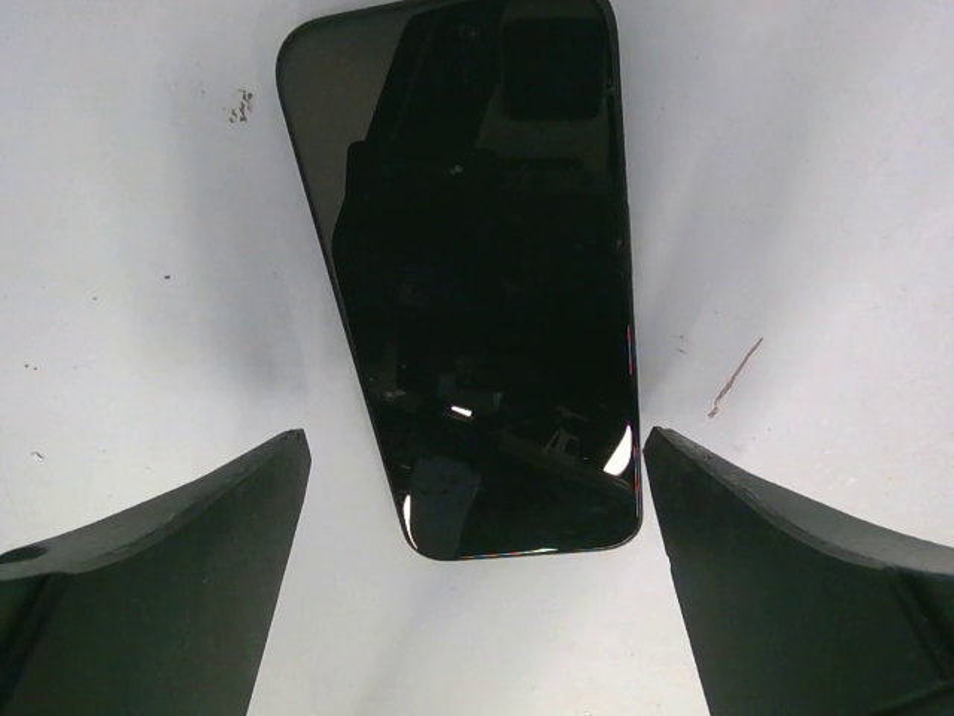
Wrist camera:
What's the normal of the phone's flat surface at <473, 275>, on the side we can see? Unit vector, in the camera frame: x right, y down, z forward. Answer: x=-0.06, y=0.41, z=-0.91
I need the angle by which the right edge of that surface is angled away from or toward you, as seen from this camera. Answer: Toward by 4°
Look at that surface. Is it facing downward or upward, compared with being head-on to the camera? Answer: Down
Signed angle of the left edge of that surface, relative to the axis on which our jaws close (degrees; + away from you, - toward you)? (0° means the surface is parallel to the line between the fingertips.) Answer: 3
